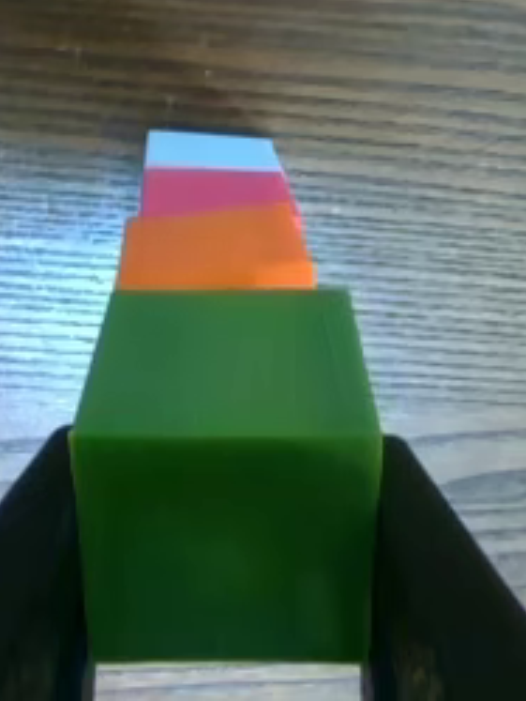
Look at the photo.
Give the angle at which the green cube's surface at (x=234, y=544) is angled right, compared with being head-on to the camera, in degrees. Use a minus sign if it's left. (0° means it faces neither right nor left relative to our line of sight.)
1
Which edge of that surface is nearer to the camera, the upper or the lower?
Upper
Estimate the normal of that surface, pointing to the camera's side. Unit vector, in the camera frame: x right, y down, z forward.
[0.04, 0.37, -0.93]
